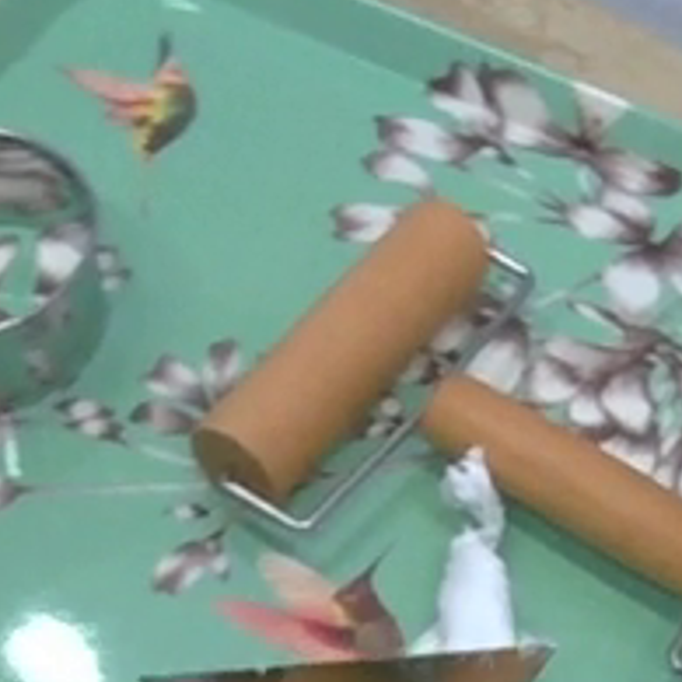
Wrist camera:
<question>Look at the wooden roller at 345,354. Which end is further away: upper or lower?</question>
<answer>Upper.</answer>
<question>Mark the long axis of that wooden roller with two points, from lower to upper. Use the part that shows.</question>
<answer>225,489 and 469,214</answer>
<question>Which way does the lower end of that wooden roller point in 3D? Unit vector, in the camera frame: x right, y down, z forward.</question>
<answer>[-0.57, 0.61, -0.55]</answer>
